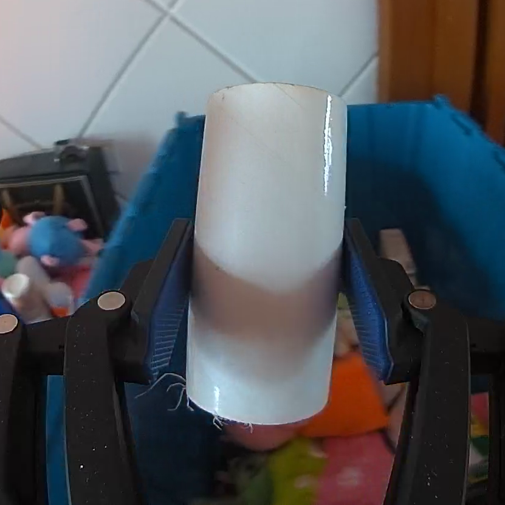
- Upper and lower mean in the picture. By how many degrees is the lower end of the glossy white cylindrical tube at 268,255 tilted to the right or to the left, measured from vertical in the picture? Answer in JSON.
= {"direction": "left", "degrees": 5}
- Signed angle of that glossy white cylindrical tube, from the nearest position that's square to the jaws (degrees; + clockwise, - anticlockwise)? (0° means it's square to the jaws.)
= 5
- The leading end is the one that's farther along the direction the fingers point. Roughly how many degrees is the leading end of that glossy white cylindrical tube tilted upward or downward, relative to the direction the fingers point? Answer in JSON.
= {"direction": "up", "degrees": 61}
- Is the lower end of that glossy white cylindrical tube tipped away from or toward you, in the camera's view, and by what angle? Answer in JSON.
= {"direction": "away", "degrees": 6}
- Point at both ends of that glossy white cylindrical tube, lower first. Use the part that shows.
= 252,423 and 282,84
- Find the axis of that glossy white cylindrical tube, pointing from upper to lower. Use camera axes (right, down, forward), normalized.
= [-0.09, 0.99, 0.08]
